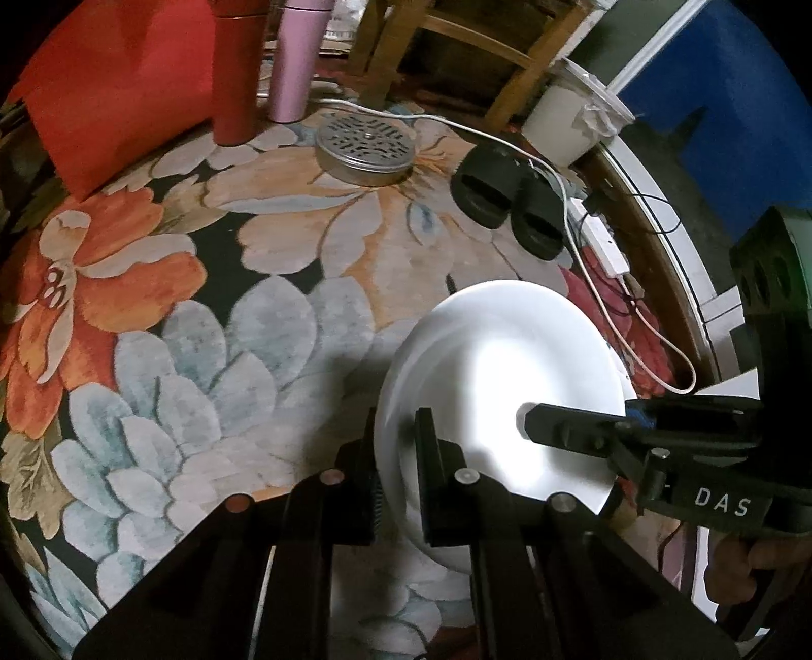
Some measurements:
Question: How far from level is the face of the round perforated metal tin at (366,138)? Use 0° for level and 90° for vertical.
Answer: 2 deg

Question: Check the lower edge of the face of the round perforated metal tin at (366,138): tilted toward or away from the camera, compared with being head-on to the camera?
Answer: toward

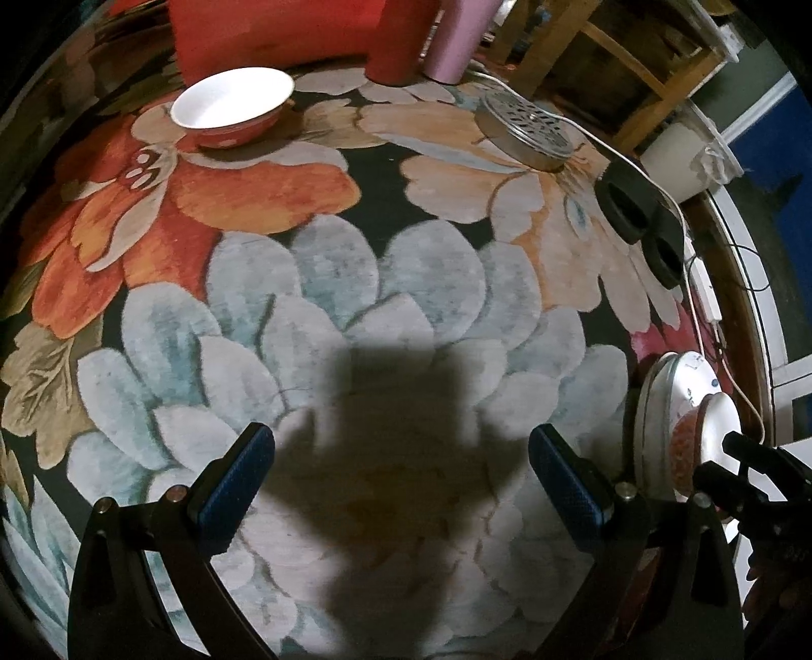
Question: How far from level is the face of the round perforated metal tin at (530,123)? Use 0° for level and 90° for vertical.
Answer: 1 deg

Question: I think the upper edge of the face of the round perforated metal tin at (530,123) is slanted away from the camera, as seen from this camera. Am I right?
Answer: yes

